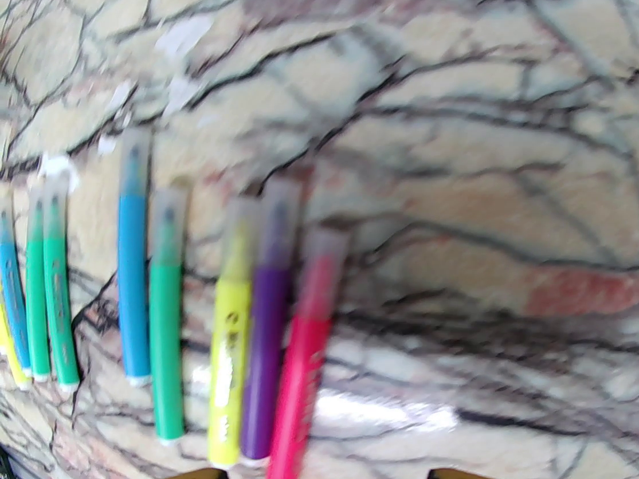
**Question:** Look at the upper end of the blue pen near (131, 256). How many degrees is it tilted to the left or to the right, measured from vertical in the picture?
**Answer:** 0°.

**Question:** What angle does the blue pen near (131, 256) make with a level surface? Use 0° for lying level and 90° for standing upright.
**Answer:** 3°.

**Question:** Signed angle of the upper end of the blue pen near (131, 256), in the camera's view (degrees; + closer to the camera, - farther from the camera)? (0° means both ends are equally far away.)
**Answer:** 0

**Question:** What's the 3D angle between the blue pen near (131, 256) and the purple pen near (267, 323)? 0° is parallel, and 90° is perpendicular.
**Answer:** 7°.

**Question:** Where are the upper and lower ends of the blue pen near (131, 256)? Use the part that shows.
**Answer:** (139, 128) and (139, 385)

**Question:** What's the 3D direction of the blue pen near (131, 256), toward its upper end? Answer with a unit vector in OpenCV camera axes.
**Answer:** (0.00, -1.00, 0.04)

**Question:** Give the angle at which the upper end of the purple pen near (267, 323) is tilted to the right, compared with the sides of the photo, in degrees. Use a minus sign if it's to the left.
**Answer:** 6

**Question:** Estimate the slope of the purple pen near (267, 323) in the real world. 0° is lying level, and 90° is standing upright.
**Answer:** 5°.

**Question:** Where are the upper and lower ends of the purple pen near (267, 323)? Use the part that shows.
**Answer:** (286, 177) and (255, 466)

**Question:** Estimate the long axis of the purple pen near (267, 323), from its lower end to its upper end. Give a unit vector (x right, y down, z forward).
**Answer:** (0.13, -0.99, 0.04)

